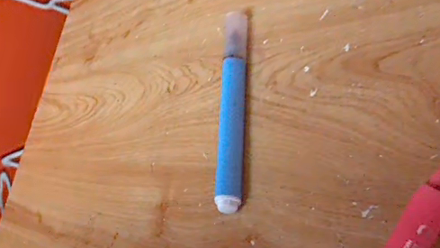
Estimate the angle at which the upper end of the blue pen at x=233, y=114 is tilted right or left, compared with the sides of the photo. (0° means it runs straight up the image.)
Right by 3°

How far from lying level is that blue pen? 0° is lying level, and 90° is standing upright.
1°

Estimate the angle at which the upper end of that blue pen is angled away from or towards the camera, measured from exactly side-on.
Away by 33°

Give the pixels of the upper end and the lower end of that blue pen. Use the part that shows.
x=238, y=13 and x=228, y=213

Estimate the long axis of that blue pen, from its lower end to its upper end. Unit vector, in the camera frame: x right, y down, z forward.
[0.05, -0.85, 0.53]

